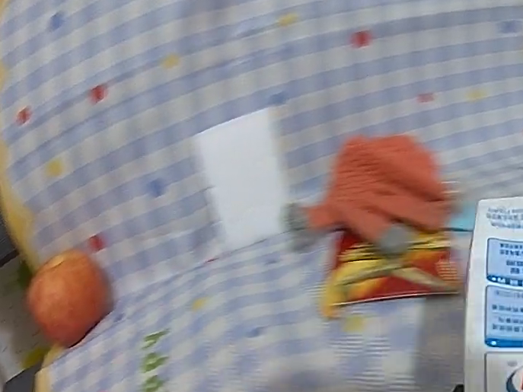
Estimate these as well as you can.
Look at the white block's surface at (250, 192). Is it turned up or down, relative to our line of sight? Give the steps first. Normal (right, down, forward): (0.03, 0.24, -0.97)
Result: down
